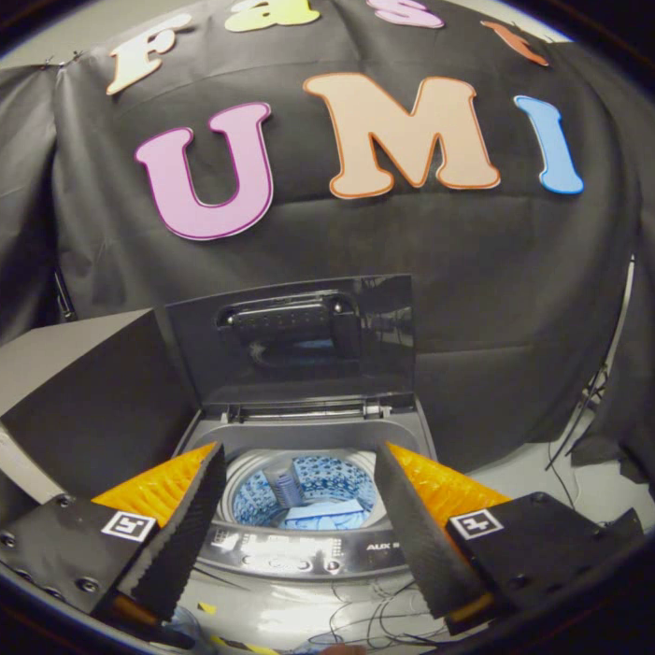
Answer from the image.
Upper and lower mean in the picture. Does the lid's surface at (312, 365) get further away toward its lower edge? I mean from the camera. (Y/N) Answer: Y
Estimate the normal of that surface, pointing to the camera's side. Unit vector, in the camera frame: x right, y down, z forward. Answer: x=-0.04, y=0.39, z=-0.92
